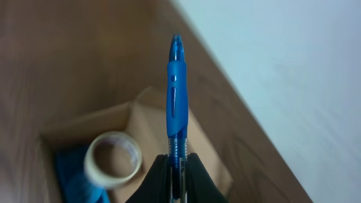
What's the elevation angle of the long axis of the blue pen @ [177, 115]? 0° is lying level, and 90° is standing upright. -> 23°.
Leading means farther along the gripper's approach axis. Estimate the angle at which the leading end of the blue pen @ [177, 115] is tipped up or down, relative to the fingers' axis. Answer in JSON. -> {"direction": "up", "degrees": 54}
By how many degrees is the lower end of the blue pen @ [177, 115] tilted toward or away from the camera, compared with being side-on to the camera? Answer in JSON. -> {"direction": "toward", "degrees": 8}
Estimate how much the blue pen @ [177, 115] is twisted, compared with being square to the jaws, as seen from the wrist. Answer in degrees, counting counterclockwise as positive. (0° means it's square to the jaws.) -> 2
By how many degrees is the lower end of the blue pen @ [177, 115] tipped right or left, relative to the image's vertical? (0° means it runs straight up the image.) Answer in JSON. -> {"direction": "right", "degrees": 1}
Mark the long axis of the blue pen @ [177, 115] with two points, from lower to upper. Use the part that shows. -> [179, 201] and [176, 35]
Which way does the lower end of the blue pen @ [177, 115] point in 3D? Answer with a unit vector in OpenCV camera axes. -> x=0.02, y=0.98, z=-0.19
